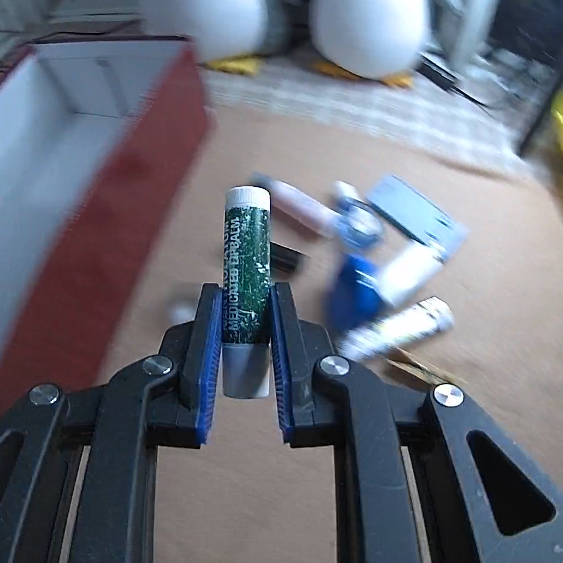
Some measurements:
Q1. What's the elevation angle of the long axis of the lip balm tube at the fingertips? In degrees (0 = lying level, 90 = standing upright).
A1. 15°.

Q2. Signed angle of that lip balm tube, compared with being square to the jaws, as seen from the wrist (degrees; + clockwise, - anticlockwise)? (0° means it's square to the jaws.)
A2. 1

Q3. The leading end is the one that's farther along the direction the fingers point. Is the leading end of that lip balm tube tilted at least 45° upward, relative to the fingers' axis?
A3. Yes.

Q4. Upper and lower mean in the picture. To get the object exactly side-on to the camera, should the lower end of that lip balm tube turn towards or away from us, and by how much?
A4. Turn it 5° away from us.

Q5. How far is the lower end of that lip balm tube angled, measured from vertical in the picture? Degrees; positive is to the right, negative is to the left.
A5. -1

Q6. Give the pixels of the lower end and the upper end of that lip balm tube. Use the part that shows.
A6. <246, 399> and <248, 185>

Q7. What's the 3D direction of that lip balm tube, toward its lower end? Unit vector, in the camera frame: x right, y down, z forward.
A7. x=0.01, y=0.99, z=-0.11

